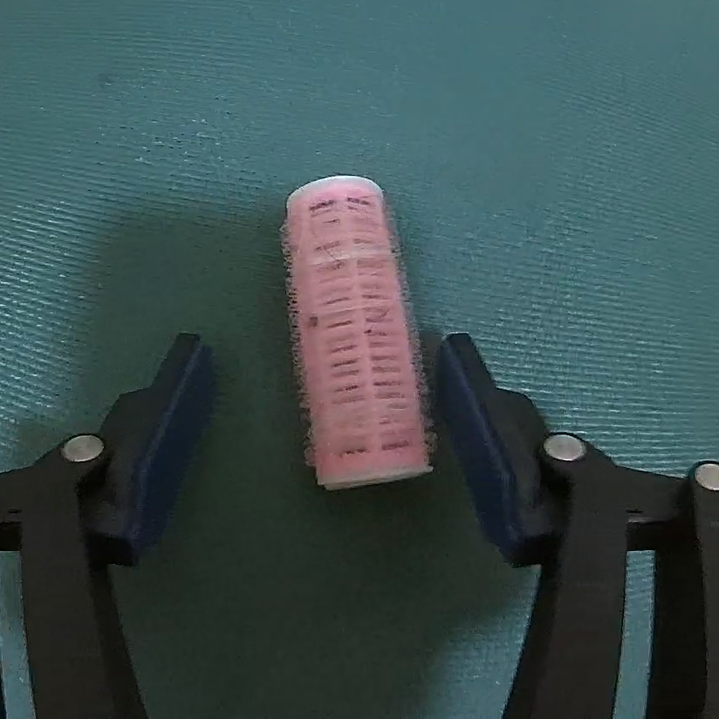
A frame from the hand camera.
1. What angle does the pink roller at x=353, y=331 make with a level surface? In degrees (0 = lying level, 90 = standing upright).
1 degree
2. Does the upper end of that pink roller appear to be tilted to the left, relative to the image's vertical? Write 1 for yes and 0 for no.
1
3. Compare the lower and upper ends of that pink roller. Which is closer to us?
The lower end
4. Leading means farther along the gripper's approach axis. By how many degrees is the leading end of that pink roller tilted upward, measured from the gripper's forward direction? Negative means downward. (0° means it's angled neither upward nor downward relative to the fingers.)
46
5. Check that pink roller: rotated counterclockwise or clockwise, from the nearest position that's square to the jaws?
Counterclockwise
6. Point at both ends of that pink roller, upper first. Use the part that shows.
x=331, y=176 and x=375, y=485
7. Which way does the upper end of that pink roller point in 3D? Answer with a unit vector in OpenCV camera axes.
(-0.14, -0.97, 0.19)
